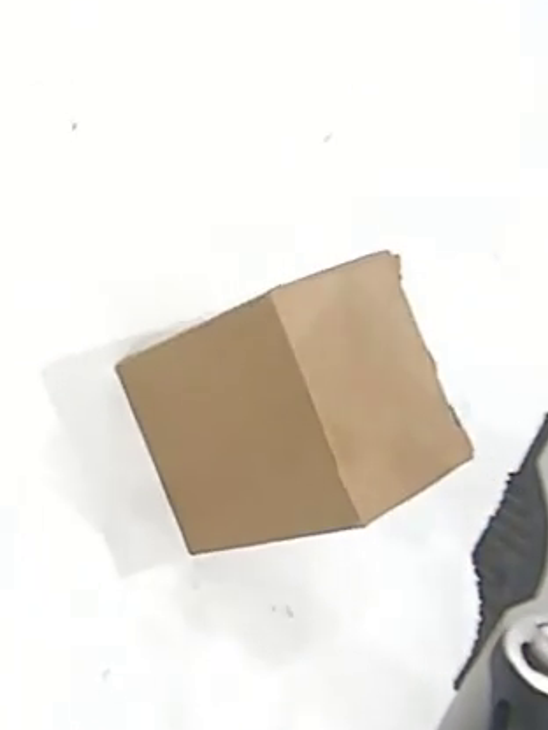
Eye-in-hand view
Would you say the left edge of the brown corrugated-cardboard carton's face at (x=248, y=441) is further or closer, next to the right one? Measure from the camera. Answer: further
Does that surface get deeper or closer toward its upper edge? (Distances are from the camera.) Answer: closer
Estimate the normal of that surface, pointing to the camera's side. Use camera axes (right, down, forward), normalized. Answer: [-0.56, 0.24, -0.80]
